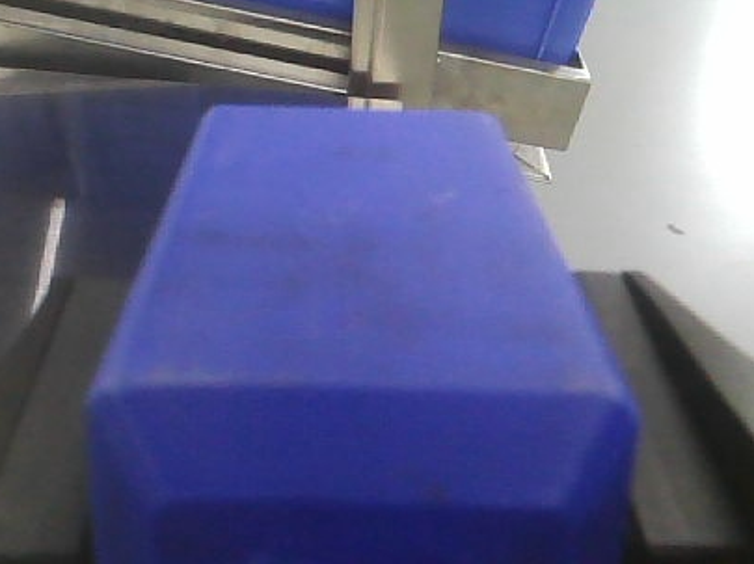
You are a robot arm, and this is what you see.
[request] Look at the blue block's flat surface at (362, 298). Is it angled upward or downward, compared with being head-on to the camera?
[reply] Upward.
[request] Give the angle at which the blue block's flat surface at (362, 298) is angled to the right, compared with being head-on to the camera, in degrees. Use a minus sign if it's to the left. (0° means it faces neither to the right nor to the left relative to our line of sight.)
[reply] 3
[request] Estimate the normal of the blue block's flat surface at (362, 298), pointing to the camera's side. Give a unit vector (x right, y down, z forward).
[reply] x=0.04, y=-0.84, z=-0.54
